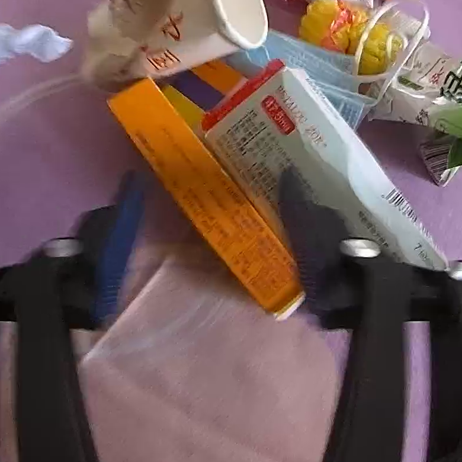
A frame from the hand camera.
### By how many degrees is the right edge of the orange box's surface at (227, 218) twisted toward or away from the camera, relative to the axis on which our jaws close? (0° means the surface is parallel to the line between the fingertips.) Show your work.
Normal (right, down, forward): [0.02, 0.00, -1.00]
Line between the fingertips: [1.00, -0.01, 0.05]
Result: 2 degrees toward the camera

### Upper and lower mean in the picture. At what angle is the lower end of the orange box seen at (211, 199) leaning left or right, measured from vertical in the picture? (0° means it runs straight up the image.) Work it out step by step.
Ends: lower (298, 308); upper (129, 85)
Result: 37 degrees right

